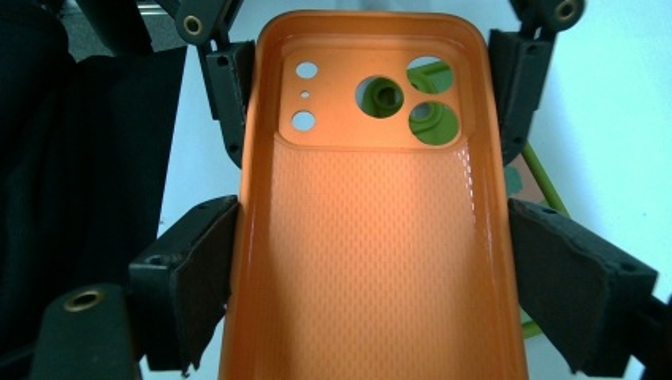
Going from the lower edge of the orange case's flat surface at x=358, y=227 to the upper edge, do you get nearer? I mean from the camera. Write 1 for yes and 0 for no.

0

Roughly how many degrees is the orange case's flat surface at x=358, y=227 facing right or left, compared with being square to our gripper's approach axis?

0 deg

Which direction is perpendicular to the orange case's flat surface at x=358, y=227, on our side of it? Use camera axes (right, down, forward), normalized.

(0.00, -0.29, -0.96)

